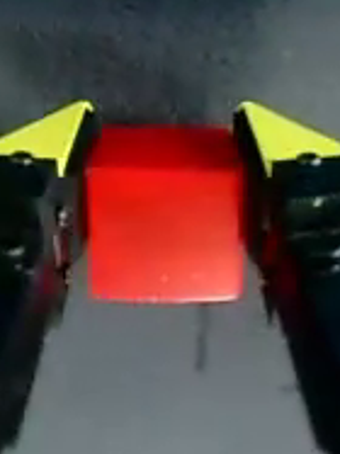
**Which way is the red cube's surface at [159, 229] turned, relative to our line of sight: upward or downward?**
Down

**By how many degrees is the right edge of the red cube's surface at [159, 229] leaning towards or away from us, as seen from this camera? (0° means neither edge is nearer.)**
1° away

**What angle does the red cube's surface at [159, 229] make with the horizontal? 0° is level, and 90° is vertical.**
4°

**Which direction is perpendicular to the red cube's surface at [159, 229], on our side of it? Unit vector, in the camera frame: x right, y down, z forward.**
[0.03, 0.41, -0.91]

